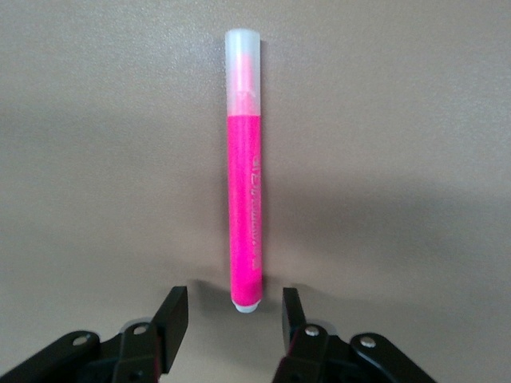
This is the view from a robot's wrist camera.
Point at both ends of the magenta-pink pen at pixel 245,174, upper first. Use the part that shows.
243,29 and 246,312
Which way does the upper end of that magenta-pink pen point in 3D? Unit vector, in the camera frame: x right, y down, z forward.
[-0.01, -0.99, -0.16]
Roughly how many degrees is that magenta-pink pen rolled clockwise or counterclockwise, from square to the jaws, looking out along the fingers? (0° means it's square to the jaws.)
0 deg
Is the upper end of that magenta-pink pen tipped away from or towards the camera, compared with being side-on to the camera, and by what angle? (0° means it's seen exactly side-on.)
7 deg towards
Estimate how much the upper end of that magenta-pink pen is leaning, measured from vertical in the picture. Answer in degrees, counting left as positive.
1
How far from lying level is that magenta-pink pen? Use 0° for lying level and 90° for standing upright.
2 deg
